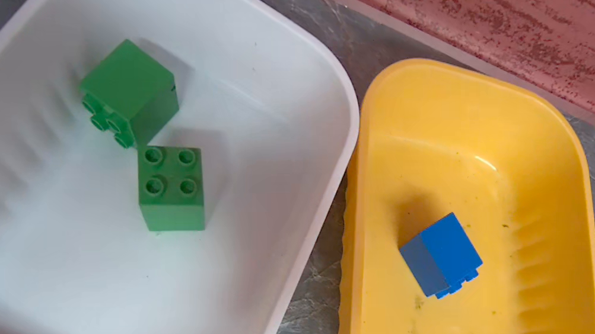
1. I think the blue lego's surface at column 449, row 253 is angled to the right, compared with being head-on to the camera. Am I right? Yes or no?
Yes
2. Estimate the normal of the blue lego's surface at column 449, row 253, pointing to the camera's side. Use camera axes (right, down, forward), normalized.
x=0.16, y=-0.45, z=-0.88
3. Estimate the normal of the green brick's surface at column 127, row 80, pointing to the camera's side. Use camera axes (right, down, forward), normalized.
x=0.19, y=-0.45, z=-0.87
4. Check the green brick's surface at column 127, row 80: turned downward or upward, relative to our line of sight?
Up
